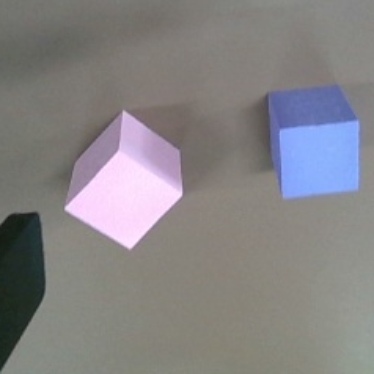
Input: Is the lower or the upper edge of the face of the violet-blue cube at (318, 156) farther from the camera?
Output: the lower edge
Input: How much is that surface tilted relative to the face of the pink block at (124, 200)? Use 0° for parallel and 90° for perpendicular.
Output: 2 degrees
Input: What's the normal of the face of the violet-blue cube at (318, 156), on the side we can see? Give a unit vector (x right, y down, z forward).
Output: [0.00, 0.56, -0.83]
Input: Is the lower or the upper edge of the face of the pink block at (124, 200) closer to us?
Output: the upper edge
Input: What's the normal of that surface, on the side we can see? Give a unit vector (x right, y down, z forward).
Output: [0.02, 0.53, -0.85]
